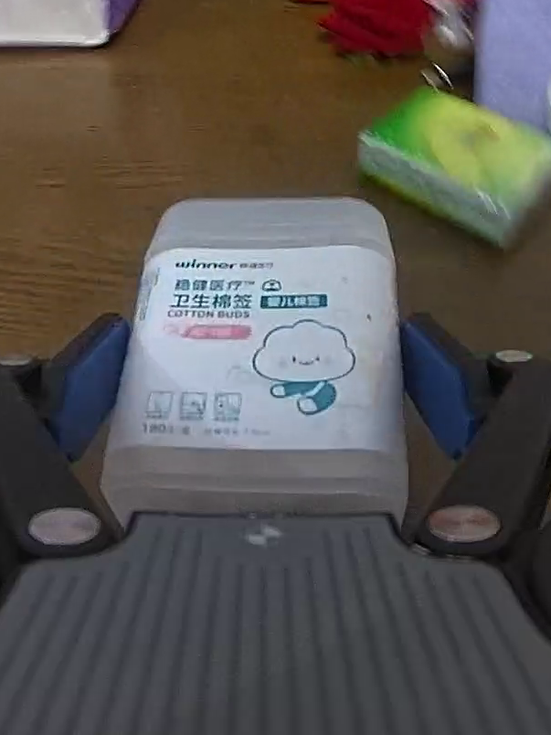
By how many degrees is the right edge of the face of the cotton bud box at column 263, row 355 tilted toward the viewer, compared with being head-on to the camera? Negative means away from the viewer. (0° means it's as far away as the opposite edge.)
6

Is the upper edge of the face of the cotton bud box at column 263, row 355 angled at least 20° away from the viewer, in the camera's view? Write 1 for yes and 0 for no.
1

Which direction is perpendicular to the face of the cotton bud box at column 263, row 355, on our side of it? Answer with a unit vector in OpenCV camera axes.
[-0.07, -0.52, -0.85]

